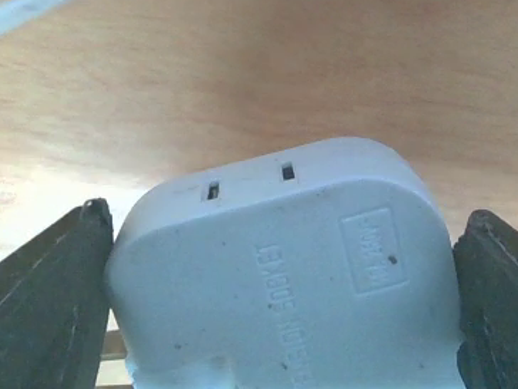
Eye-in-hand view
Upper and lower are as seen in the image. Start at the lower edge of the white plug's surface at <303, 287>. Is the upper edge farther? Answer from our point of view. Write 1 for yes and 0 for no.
0
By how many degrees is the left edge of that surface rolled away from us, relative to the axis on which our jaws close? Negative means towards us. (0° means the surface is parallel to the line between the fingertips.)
-3
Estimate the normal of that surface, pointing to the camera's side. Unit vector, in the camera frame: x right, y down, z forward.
(0.01, 0.32, -0.95)
